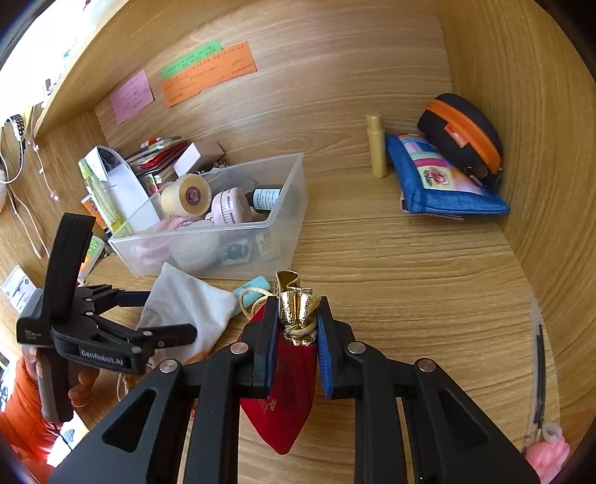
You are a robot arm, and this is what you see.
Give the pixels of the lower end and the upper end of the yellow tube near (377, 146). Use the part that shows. (380, 178) and (372, 114)
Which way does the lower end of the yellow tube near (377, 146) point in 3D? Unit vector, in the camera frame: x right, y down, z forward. x=0.24, y=0.74, z=0.63
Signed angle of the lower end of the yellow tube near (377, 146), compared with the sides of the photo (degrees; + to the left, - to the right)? -6
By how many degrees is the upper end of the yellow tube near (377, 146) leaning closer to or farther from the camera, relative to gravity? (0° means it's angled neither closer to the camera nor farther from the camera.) 2° closer.
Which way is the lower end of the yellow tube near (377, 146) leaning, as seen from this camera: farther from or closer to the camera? Farther.
